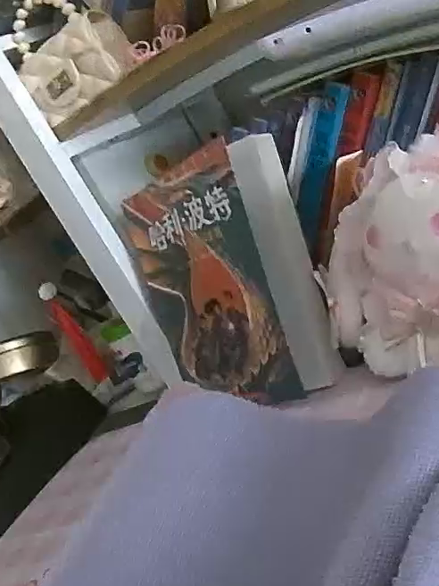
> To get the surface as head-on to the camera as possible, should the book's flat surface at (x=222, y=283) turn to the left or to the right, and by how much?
Turn it 50° right
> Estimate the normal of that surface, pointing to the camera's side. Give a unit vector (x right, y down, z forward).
[-0.75, 0.25, -0.61]
